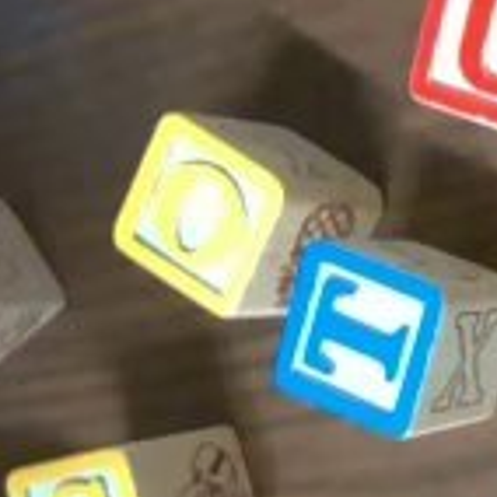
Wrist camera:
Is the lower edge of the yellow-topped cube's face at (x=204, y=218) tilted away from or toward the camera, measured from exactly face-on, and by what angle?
Toward by 1 deg
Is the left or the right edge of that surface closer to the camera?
Right
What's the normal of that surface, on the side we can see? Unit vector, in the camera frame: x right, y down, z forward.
[-0.65, 0.00, -0.76]
